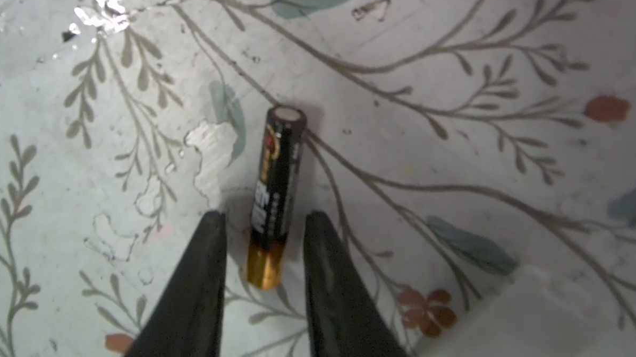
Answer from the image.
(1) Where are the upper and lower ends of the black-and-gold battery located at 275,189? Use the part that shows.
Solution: 289,106 and 260,288
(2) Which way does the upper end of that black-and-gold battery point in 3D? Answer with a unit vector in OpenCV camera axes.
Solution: x=0.19, y=-0.85, z=-0.49
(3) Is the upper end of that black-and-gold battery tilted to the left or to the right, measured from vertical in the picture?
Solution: to the right
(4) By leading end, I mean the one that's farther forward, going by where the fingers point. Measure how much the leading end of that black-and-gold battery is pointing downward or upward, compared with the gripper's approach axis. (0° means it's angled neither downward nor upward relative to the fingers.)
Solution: 74° upward
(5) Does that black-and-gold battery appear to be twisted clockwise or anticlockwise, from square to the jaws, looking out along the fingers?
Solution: clockwise
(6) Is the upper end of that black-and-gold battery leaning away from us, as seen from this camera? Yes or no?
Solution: no
